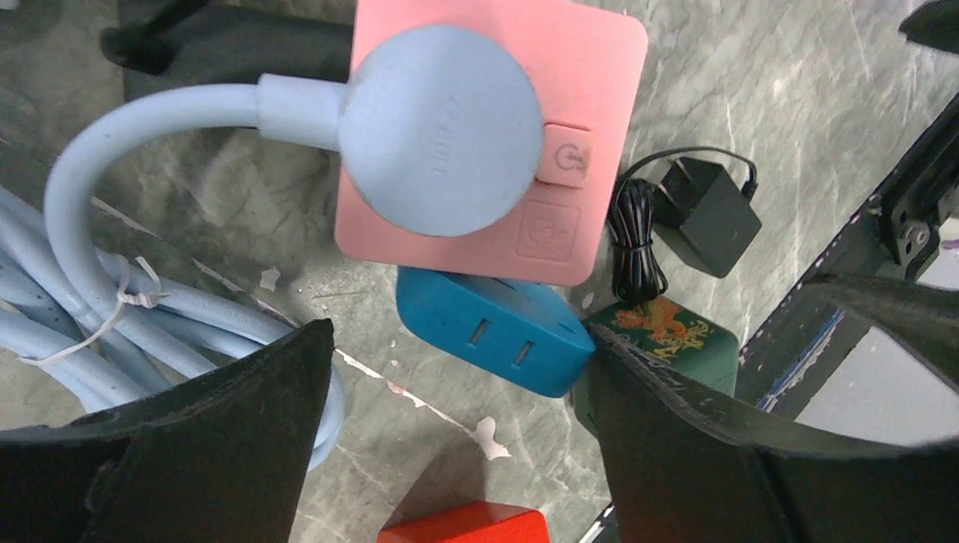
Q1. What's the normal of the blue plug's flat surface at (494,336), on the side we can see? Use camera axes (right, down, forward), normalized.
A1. [0.09, 0.39, -0.92]

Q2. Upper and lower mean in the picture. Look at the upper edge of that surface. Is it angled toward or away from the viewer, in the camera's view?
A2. Toward the viewer

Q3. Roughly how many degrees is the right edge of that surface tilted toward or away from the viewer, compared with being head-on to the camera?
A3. Away from the viewer by 8 deg

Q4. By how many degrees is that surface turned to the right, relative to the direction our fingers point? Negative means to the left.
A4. 6

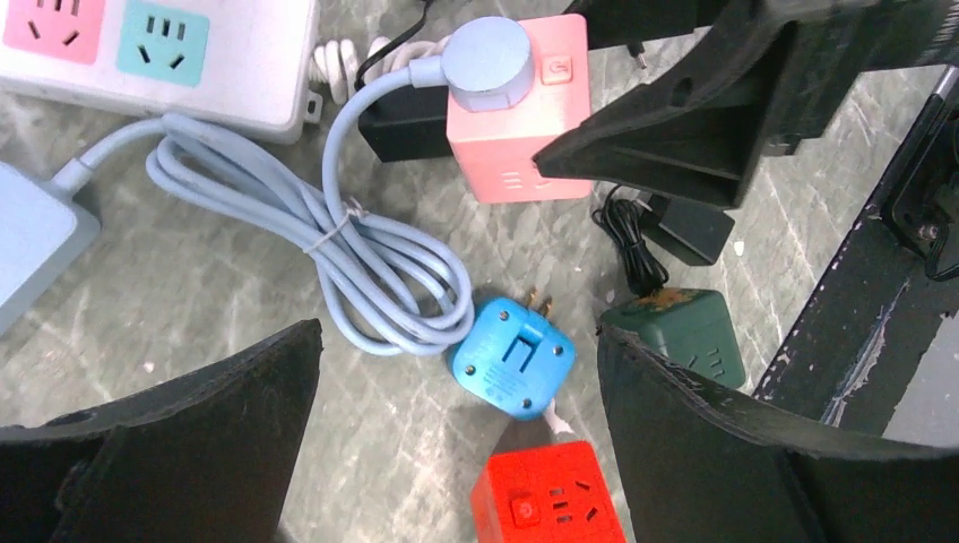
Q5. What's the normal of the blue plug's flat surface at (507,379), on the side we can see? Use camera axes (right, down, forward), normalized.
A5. [0.26, 0.06, -0.96]

